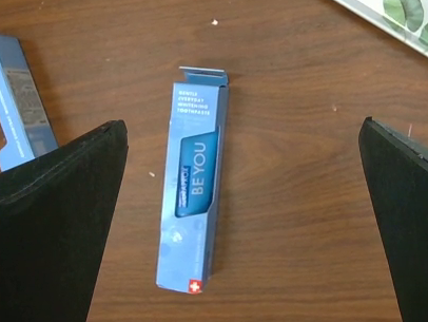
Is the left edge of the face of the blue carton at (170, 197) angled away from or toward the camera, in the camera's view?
Away

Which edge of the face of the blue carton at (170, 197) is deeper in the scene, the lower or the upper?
The lower edge

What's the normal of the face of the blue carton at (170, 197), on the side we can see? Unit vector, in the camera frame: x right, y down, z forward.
[-0.23, 0.16, -0.96]

